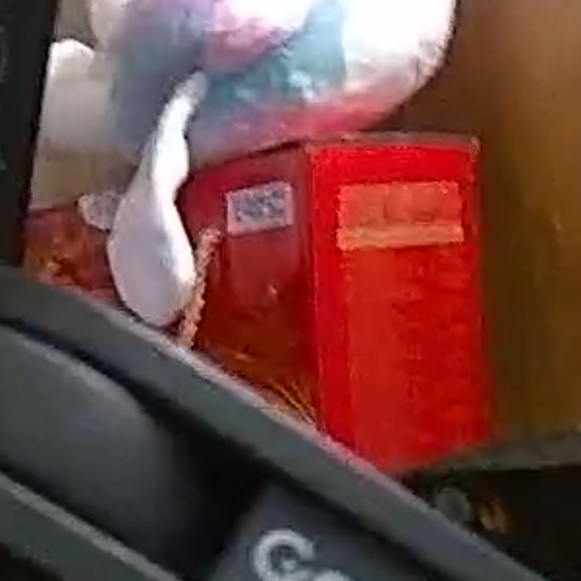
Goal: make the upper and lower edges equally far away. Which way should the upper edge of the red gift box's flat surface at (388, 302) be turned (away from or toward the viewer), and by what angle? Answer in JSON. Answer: {"turn": "toward", "degrees": 6}
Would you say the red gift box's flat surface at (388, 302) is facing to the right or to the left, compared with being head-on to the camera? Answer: Right.
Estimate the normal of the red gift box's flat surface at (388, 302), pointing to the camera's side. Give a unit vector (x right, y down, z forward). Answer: [0.68, -0.09, -0.72]
